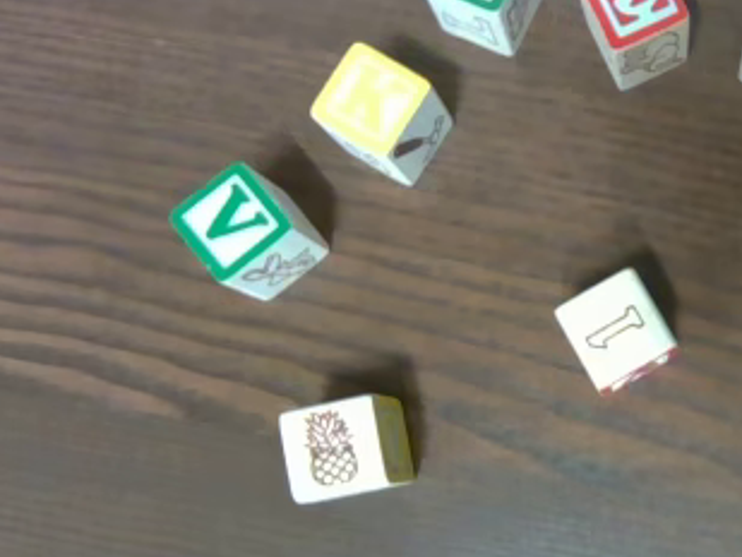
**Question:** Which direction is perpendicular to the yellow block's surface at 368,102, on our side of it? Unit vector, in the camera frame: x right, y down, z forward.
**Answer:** (-0.35, -0.18, -0.92)

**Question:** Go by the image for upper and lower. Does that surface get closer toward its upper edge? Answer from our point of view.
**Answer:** nope

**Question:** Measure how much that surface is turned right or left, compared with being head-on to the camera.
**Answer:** left by 21°

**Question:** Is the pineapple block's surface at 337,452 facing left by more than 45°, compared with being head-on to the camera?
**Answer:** nope

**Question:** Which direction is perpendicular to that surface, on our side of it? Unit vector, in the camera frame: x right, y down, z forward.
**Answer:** (-0.32, -0.21, -0.92)

